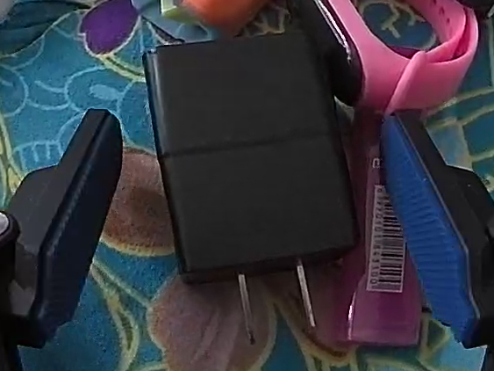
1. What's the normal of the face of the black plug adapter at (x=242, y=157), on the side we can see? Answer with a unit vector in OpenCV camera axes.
x=0.00, y=-0.20, z=-0.98
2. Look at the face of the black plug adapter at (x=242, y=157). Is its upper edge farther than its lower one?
yes
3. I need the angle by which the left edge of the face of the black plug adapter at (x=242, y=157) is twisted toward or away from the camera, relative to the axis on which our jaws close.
1 degree away
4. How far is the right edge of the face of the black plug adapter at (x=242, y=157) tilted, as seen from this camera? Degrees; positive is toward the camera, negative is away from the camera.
1
